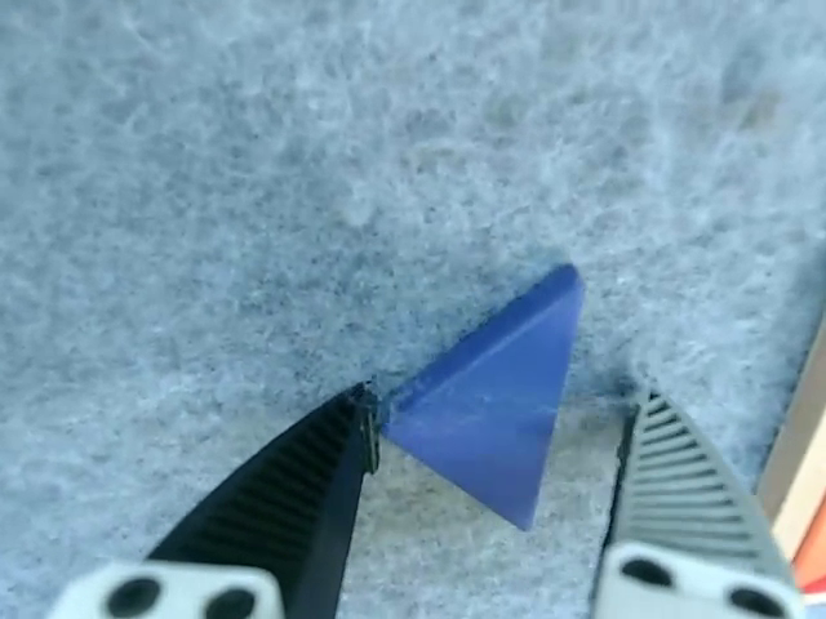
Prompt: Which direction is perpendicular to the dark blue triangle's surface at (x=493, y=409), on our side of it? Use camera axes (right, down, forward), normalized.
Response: (0.07, 0.56, -0.82)

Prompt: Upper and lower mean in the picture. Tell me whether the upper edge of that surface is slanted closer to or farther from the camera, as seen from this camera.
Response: closer

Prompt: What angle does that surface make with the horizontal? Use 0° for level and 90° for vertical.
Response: 2 degrees

